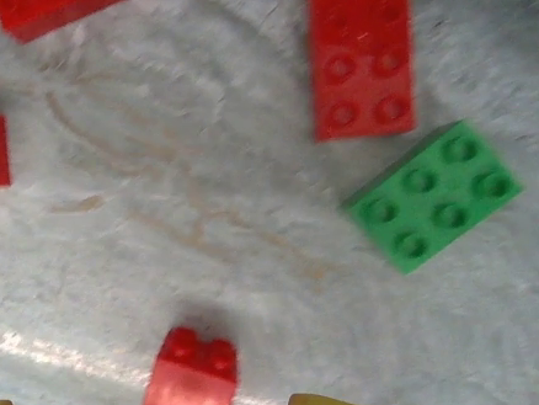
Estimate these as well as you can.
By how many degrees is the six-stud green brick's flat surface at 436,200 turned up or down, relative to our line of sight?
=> Down by 3°.
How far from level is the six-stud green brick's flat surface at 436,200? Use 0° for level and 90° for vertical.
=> 0°.
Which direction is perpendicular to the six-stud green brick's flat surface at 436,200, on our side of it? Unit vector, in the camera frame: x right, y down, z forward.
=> [0.06, 0.04, -1.00]
